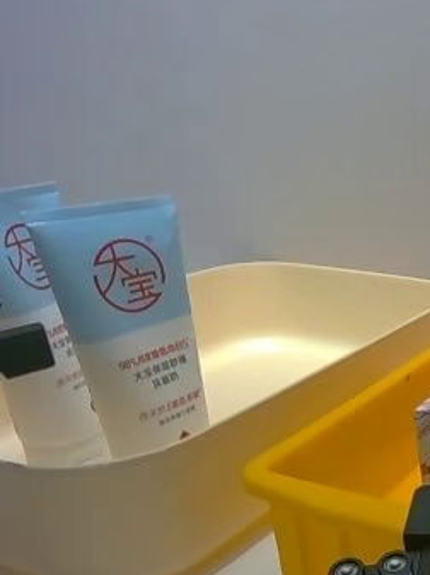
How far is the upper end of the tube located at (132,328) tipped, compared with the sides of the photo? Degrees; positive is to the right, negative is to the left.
-15

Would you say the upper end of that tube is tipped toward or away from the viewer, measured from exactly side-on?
Toward the viewer

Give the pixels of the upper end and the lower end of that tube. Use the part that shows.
(98,202) and (164,447)

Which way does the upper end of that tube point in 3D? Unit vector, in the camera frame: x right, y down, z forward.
[-0.15, -0.94, -0.30]

